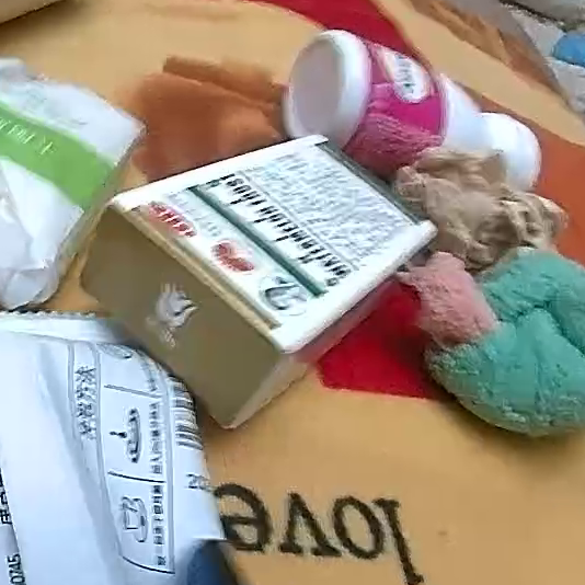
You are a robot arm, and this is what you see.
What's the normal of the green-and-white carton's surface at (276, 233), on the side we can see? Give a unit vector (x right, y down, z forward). x=0.49, y=-0.68, z=-0.55
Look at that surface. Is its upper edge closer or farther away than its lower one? farther away
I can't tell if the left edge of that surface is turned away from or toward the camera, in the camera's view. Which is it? toward
